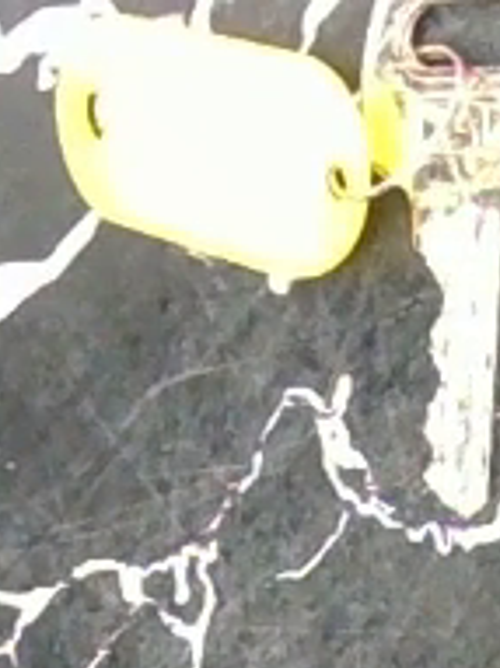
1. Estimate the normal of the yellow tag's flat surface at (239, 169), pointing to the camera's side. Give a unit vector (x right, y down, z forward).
[-0.66, 0.08, -0.75]
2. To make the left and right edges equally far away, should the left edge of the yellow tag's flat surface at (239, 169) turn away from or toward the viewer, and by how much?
turn it toward the viewer by 42°
